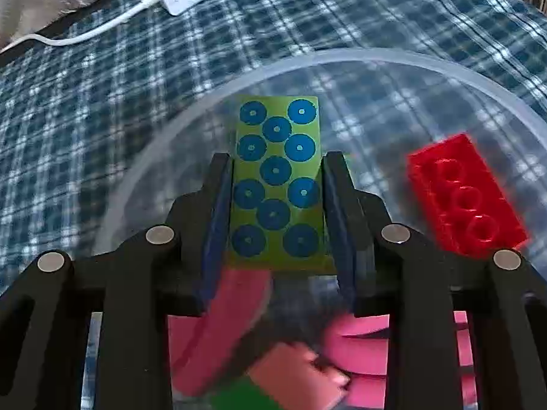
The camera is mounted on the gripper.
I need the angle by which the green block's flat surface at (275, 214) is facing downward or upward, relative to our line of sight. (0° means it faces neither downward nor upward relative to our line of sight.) 8° upward
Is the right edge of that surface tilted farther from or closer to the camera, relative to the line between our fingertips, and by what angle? 2° closer to the camera
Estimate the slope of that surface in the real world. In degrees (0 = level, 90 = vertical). 20°
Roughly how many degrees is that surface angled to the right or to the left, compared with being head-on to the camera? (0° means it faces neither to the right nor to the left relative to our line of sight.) 3° to the left
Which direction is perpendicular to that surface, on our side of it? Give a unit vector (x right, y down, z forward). x=-0.06, y=-0.17, z=-0.98
